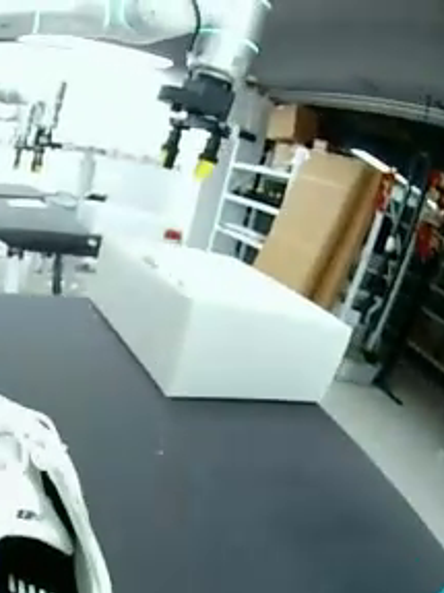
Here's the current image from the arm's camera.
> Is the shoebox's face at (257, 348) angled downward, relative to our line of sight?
yep
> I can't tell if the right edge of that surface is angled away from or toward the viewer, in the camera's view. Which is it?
away
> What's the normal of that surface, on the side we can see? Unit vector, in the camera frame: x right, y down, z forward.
x=0.49, y=0.37, z=-0.79
